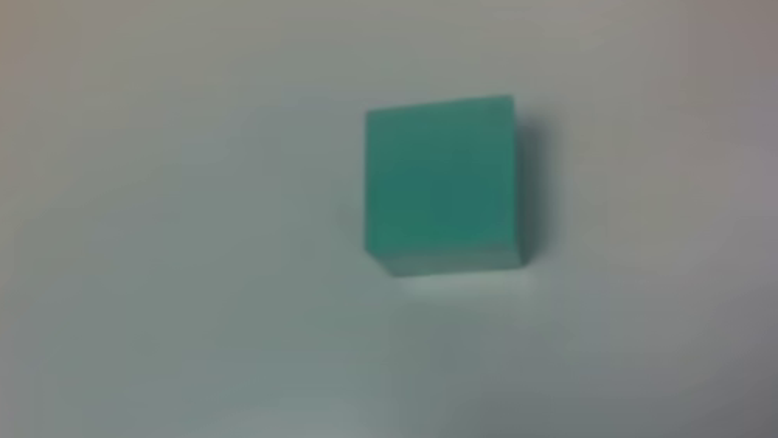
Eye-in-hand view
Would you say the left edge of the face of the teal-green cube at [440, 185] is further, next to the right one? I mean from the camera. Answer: Yes
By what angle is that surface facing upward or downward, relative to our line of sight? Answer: 21° upward
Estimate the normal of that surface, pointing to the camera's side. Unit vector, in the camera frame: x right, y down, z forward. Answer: [-0.19, -0.32, -0.93]
